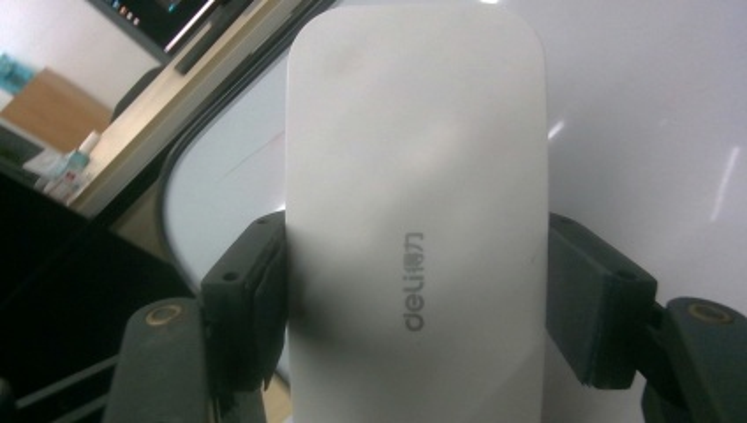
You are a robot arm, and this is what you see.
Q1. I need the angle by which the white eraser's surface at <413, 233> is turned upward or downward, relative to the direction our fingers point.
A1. 19 deg up

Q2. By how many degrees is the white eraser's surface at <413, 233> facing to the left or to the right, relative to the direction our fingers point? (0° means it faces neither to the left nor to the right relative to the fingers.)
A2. 1 deg left

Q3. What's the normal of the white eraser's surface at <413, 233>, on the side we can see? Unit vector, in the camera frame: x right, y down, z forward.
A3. (-0.02, -0.02, -1.00)

